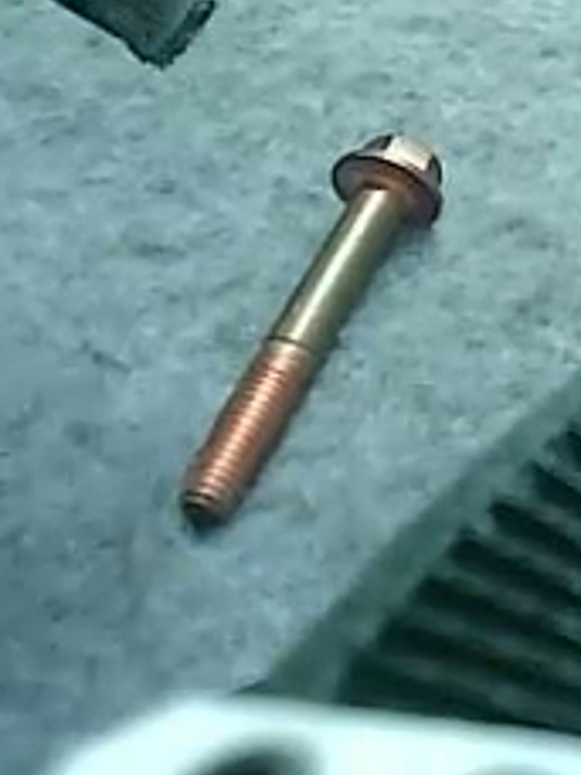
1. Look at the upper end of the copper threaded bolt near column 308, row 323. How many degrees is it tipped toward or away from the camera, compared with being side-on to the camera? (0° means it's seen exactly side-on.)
29 degrees away
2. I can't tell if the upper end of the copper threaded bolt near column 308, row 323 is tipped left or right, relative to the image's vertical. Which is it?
right
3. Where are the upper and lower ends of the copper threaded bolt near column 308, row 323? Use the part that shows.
column 415, row 141 and column 192, row 523
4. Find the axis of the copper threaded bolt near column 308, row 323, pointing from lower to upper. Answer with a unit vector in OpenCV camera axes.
x=0.40, y=-0.80, z=0.45
